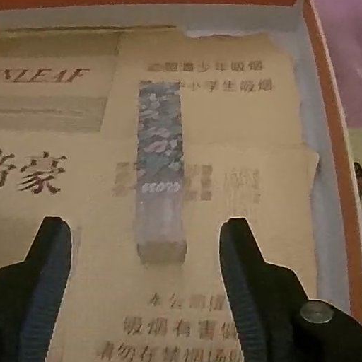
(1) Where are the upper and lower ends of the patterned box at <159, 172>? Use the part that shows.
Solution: <158, 81> and <161, 263>
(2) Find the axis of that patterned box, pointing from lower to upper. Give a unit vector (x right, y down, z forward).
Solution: (-0.04, -0.90, 0.44)
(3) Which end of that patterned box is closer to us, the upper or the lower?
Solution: Lower
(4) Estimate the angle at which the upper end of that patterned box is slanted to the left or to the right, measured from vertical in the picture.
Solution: Left by 1°
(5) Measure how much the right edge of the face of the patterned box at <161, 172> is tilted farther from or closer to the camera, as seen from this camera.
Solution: Closer by 6°
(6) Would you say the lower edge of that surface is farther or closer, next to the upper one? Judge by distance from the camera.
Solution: Closer
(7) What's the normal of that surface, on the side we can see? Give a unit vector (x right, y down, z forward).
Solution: (-0.05, -0.45, -0.89)
